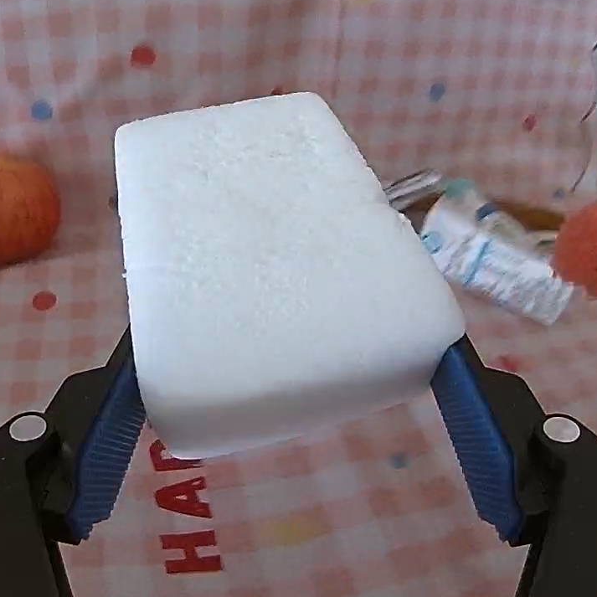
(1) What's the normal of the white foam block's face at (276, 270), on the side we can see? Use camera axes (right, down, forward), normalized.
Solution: x=0.04, y=-0.59, z=-0.81
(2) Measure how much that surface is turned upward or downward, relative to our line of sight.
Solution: 39 deg upward.
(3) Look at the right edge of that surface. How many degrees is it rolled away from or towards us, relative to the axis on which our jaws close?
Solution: 1 deg away from us.
